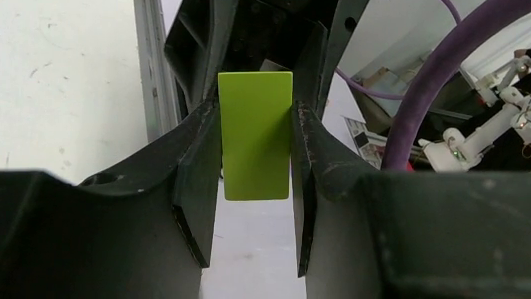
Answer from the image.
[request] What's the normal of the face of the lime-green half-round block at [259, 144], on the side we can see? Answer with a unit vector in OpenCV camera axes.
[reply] (0.05, 0.48, -0.88)
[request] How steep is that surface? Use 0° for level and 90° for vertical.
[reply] 73°.
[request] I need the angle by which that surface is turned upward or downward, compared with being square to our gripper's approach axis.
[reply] Upward by 35°.
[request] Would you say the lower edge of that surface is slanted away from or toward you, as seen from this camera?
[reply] Away from me.
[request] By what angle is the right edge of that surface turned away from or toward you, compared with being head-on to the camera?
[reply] Away from me by 2°.
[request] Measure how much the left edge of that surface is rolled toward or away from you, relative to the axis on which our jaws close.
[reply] Toward me by 4°.
